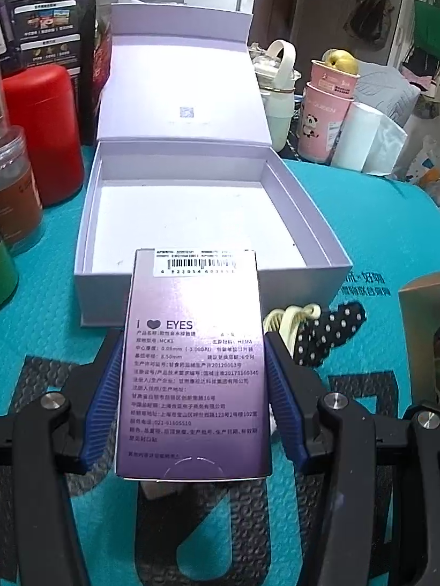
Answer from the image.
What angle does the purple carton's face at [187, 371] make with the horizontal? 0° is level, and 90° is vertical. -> 13°
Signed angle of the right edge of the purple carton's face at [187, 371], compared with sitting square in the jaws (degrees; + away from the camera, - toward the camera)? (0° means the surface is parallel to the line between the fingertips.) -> 2
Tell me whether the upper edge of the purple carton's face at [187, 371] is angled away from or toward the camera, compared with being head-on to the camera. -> away from the camera
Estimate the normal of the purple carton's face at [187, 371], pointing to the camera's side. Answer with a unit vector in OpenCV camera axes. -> x=0.12, y=-0.47, z=-0.87
